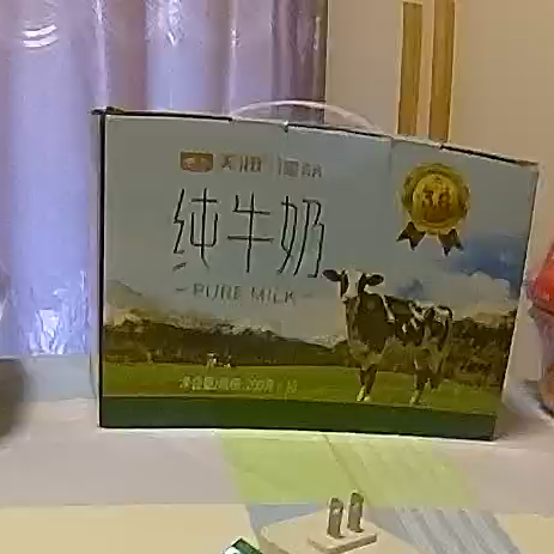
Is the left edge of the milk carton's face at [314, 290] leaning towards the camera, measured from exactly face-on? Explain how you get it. Normal (right, down, forward): x=0.26, y=0.19, z=-0.95
Result: yes
